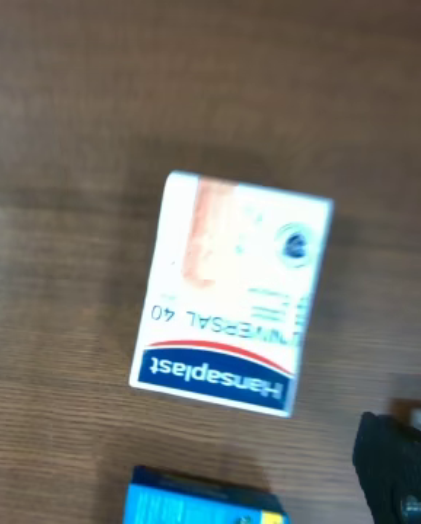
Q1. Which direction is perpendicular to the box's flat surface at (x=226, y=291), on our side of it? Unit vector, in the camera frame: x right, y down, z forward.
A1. [0.07, -0.02, -1.00]

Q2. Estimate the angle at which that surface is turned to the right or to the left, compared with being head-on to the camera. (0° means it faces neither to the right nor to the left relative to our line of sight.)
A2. 6° right.

